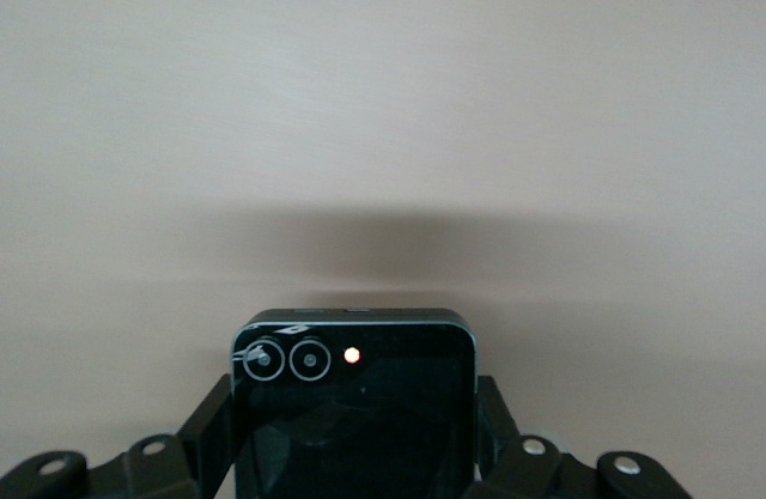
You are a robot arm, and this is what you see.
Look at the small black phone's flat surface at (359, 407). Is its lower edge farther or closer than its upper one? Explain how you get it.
Normal (right, down, forward): (0.02, 0.10, -0.99)
Result: farther

